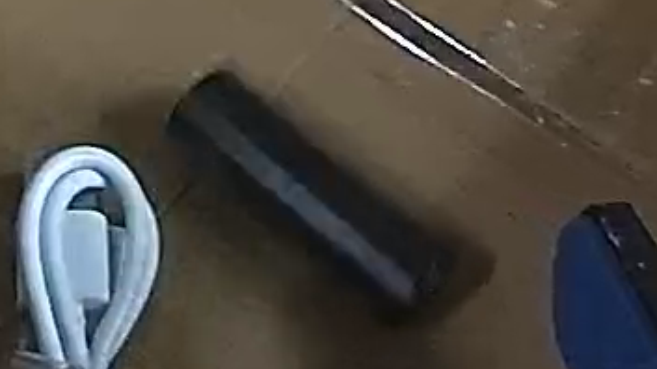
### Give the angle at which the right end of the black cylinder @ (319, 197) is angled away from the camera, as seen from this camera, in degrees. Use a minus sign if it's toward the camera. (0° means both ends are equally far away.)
-10

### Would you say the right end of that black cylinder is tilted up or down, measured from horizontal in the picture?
Down

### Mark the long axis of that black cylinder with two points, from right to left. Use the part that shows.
(453, 302) and (186, 89)

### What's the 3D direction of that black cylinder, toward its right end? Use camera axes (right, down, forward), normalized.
[0.77, 0.61, -0.17]

